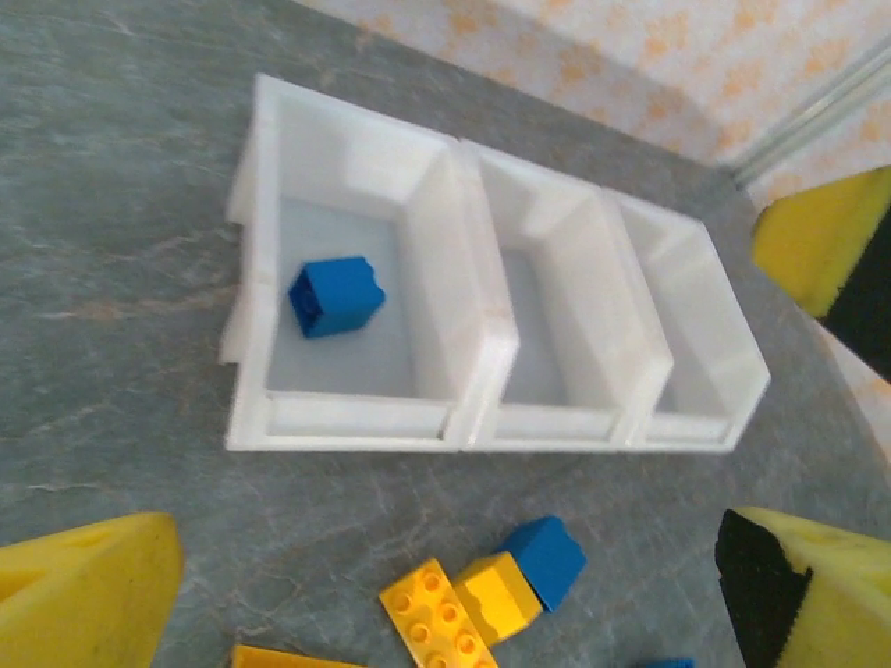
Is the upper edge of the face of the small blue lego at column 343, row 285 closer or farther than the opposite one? farther
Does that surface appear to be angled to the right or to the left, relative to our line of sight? to the right
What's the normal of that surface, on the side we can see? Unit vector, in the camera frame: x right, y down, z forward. x=0.48, y=-0.45, z=-0.75
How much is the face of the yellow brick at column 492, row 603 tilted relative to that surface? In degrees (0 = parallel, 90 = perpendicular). 40°
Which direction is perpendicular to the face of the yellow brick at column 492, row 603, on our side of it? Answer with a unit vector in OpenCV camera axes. x=-0.11, y=-0.18, z=-0.98
